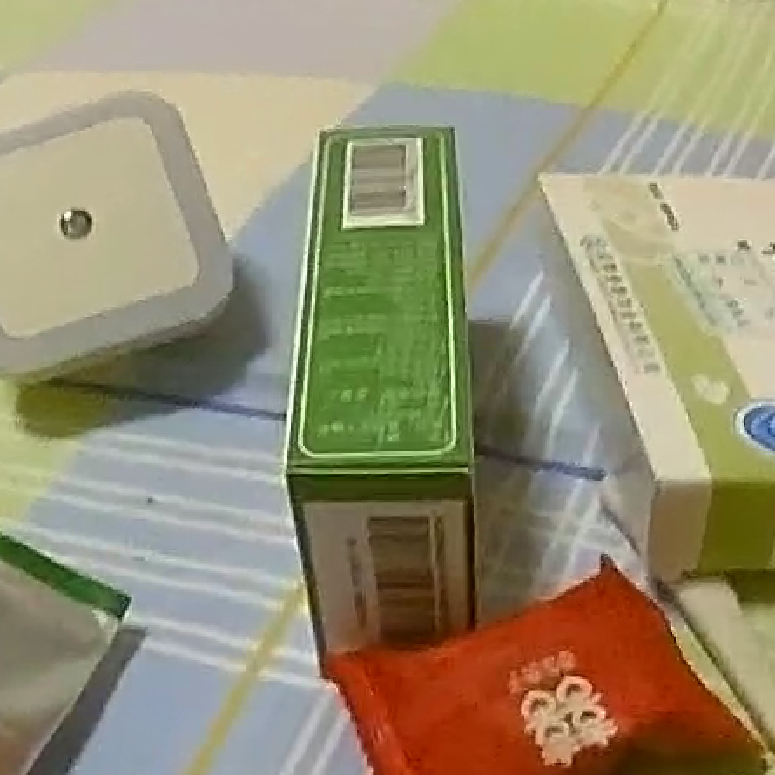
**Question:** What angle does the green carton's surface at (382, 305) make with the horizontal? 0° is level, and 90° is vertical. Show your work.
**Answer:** Normal (right, down, forward): (-0.08, -0.77, -0.64)
Up: (-0.07, -0.78, -0.62)
Result: 1°.

